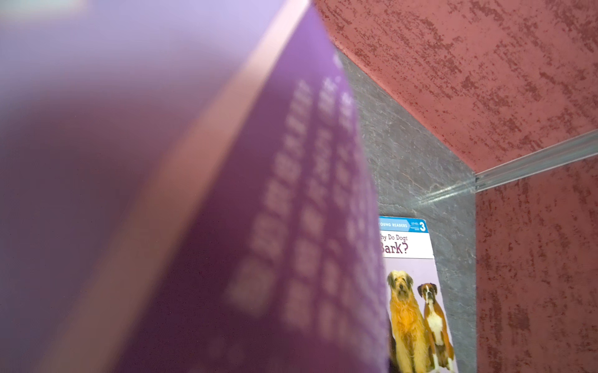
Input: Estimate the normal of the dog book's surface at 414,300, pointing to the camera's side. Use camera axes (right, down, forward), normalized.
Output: x=0.27, y=-0.36, z=-0.89
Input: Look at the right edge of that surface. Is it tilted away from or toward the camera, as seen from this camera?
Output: Away from the camera.
